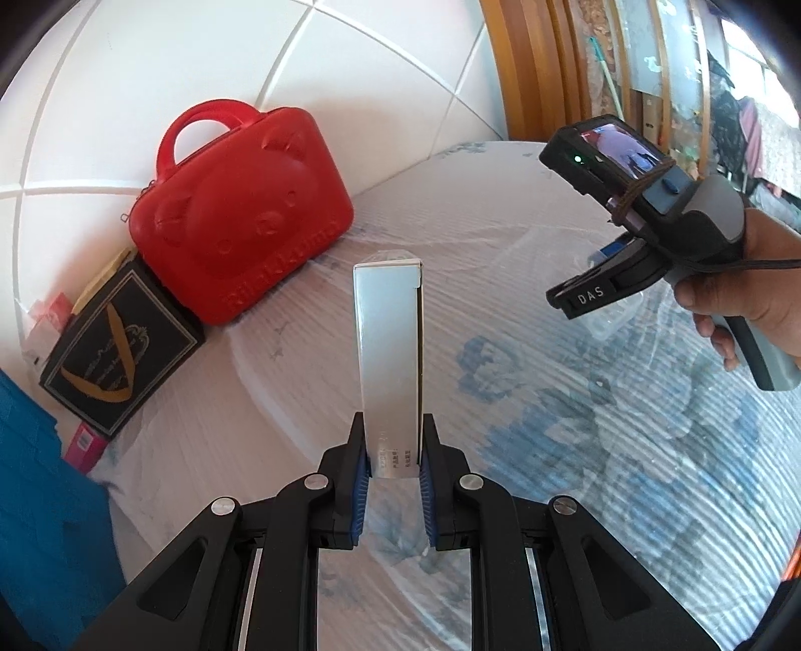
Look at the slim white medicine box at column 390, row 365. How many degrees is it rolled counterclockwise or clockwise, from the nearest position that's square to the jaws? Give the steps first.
Ends: upper column 388, row 251; lower column 393, row 479
Axis, lower to upper (right, down, forward): [-0.01, -0.99, -0.16]
Fingers: [-0.03, -0.21, 0.98]
Result: counterclockwise by 1°

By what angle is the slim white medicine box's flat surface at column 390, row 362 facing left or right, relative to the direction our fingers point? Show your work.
Normal (right, down, forward): [-0.03, 0.16, -0.99]
Fingers: [-0.03, -0.21, 0.98]
Result: left by 4°

